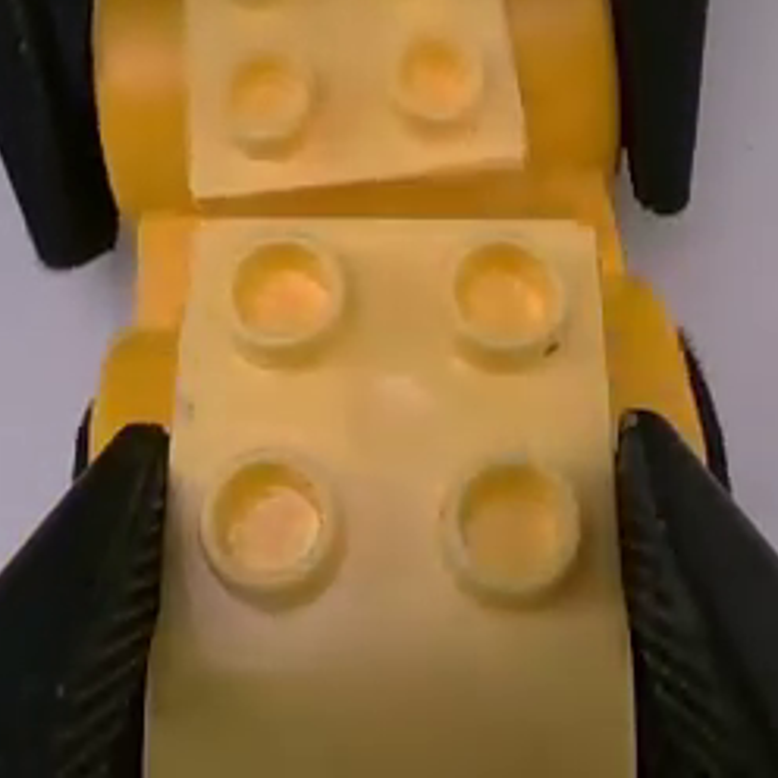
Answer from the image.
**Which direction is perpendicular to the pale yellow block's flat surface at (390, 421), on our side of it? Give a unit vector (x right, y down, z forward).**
x=-0.03, y=-0.31, z=-0.95

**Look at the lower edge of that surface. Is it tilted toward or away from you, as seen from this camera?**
toward

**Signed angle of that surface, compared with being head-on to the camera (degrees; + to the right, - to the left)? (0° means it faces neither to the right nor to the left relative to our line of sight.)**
-2

